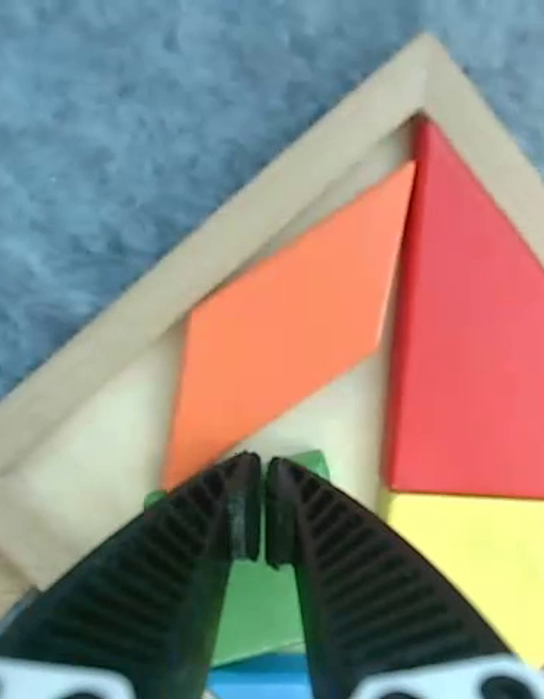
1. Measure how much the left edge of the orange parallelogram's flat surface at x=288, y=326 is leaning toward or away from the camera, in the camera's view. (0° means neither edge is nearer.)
toward by 4 deg
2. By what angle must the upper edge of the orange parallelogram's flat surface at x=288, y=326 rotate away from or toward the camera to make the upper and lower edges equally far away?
turn it away from the camera by 5 deg
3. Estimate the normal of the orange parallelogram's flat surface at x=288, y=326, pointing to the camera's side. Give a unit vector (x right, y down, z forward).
x=0.04, y=0.12, z=-0.99
